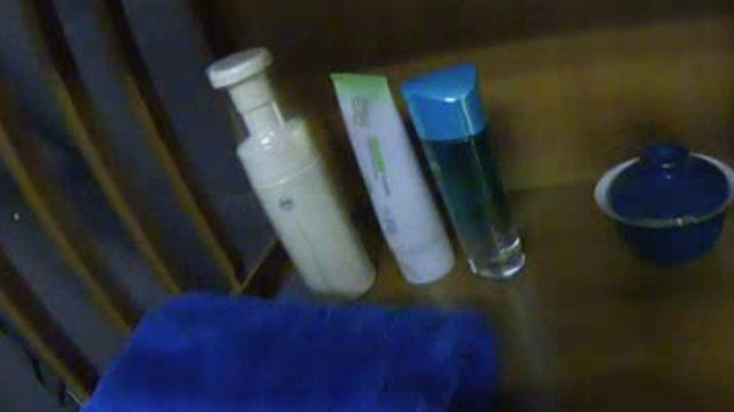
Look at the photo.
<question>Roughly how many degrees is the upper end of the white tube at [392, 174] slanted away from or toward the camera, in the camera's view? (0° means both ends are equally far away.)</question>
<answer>22 degrees toward</answer>
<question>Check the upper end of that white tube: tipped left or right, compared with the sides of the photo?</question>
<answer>left</answer>
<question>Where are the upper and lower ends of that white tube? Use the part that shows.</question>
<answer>[354, 67] and [435, 280]</answer>
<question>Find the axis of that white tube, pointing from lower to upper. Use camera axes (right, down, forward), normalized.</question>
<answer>x=-0.34, y=-0.85, z=-0.39</answer>
